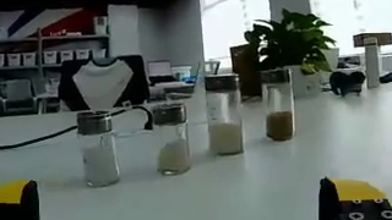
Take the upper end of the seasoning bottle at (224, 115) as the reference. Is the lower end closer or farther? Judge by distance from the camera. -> farther
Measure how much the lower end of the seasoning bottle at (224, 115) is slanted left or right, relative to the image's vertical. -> right by 4°
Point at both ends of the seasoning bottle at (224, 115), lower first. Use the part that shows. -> (227, 154) and (221, 75)
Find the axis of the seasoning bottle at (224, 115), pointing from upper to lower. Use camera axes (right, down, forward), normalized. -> (0.09, 0.98, 0.16)
